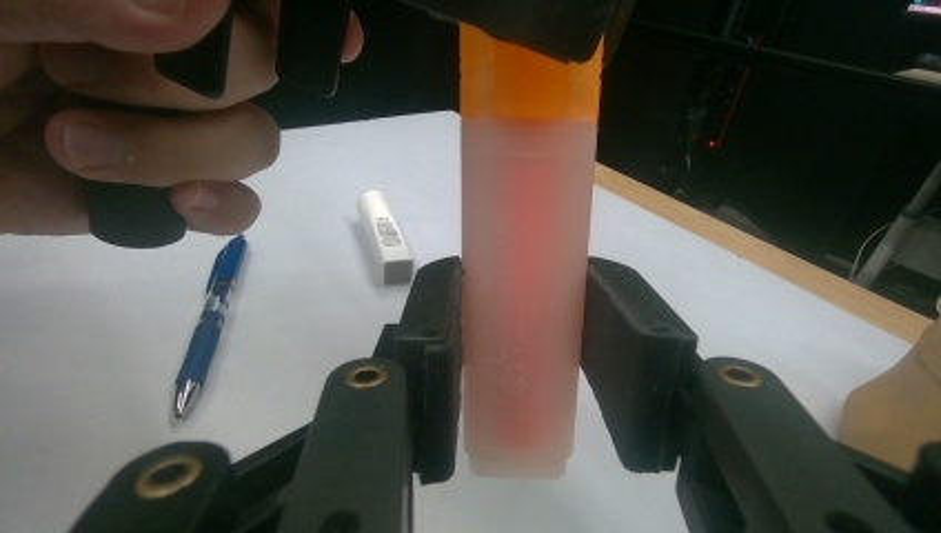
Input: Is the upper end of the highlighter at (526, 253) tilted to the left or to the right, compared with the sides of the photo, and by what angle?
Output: right by 3°
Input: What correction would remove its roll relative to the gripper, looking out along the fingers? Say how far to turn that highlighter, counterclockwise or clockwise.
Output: turn it CCW by 2°
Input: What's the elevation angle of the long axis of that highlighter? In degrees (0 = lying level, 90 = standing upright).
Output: 61°
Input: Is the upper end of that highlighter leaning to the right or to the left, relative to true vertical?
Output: left
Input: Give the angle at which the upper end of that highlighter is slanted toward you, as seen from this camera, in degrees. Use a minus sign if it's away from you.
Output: 5
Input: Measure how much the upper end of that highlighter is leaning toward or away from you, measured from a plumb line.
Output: away by 27°
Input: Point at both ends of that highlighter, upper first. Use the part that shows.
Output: (537, 23) and (515, 476)
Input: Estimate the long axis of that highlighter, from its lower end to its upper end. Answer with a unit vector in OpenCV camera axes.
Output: (0.04, -0.99, -0.10)
